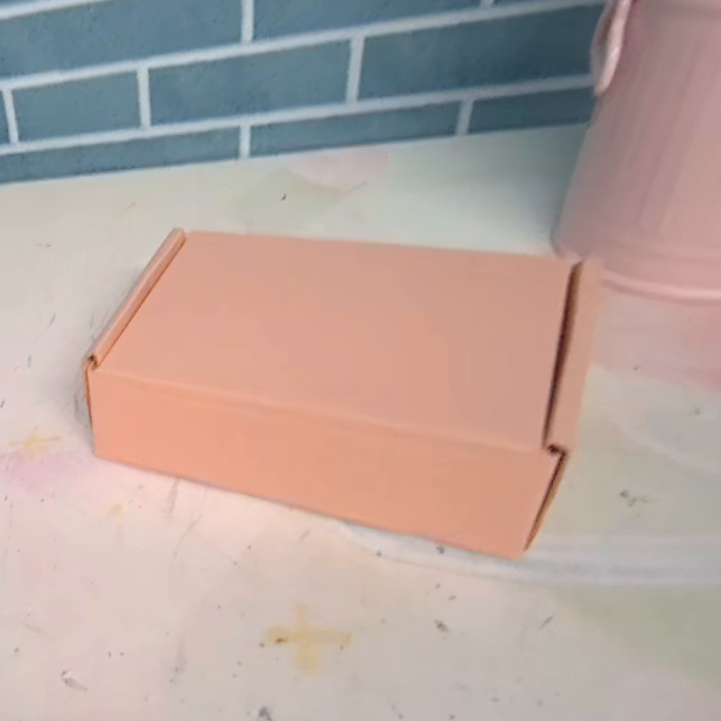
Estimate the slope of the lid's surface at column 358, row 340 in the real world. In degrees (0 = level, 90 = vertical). 0 deg
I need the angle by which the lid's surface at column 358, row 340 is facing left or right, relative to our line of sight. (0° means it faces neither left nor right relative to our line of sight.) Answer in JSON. {"direction": "right", "degrees": 8}
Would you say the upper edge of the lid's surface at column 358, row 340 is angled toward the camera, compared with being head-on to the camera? no
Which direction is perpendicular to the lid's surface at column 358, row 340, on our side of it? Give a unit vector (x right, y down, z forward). [0.09, -0.80, -0.59]
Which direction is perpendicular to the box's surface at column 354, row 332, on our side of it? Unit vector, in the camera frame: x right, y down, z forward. [0.09, -0.80, -0.60]
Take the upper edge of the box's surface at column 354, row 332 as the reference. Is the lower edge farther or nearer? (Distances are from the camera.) nearer
